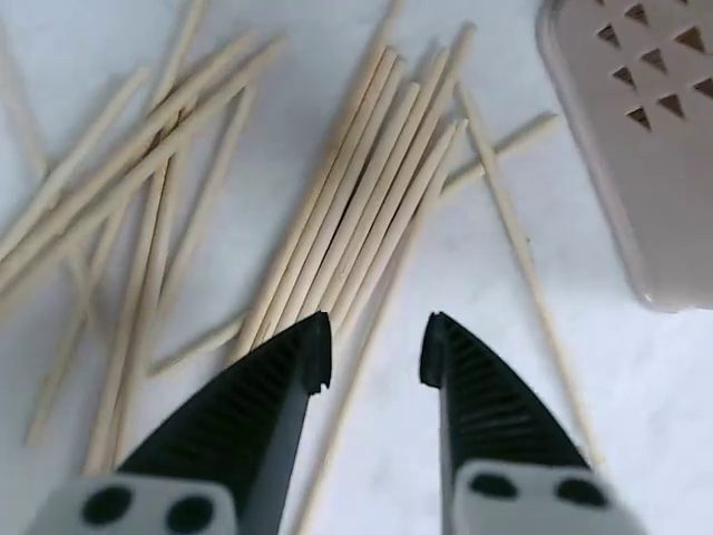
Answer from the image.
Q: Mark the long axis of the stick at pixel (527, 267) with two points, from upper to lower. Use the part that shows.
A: (461, 83) and (600, 466)
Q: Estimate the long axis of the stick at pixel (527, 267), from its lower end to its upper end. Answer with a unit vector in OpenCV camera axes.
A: x=-0.36, y=-0.93, z=-0.05
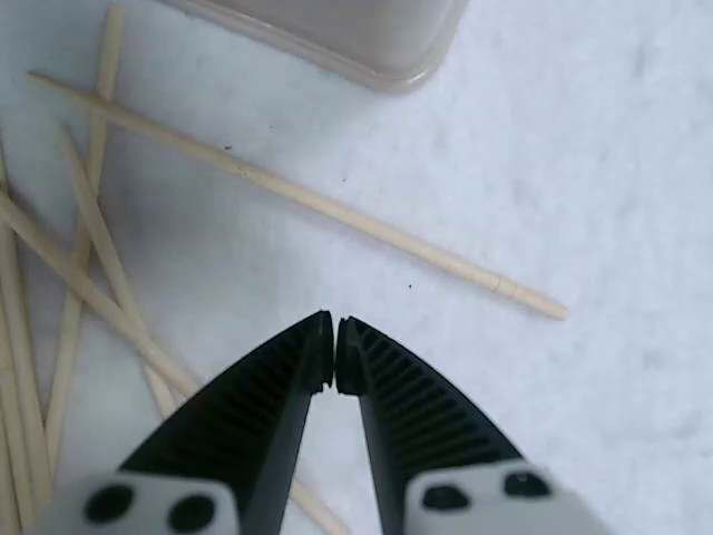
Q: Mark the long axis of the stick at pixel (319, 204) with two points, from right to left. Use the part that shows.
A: (567, 314) and (28, 74)
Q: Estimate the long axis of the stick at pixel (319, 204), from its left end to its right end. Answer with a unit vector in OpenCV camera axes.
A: x=0.91, y=0.41, z=-0.04
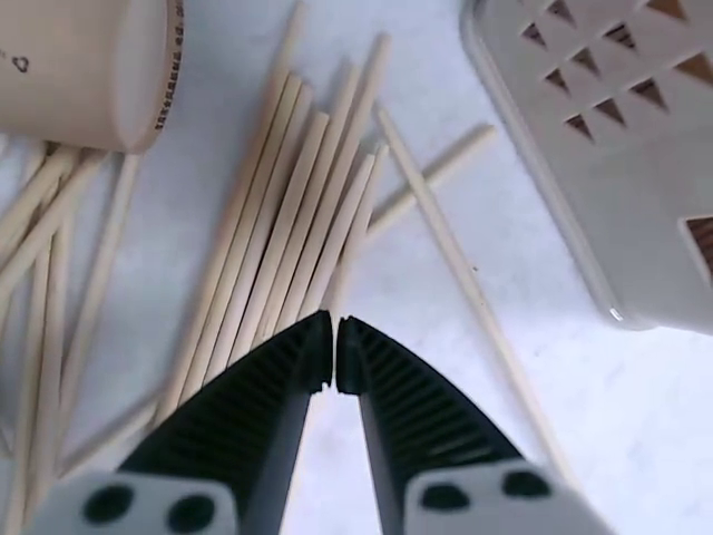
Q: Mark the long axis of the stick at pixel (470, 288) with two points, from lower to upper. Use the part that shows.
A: (573, 487) and (379, 109)
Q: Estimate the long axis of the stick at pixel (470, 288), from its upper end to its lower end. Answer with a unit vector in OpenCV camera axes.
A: x=0.47, y=0.88, z=0.08
